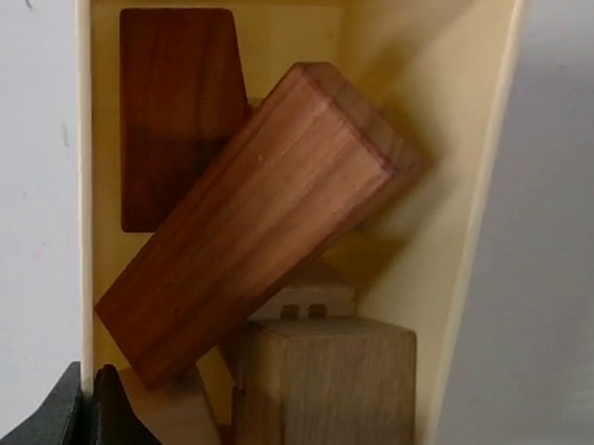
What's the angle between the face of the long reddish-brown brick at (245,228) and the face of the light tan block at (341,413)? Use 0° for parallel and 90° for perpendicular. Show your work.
Normal (right, down, forward): (-0.46, 0.02, -0.89)
Other normal: (0.38, -0.02, -0.93)
Result: 50°
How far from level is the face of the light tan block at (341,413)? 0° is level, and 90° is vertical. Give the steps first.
Normal (right, down, forward): (0.38, -0.02, -0.93)
Up: (-0.51, -0.09, -0.86)
Result: 53°
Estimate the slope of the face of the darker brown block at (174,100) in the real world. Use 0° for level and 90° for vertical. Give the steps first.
Normal (right, down, forward): (0.26, 0.02, -0.97)
Up: (-0.51, -0.09, -0.86)
Result: 46°
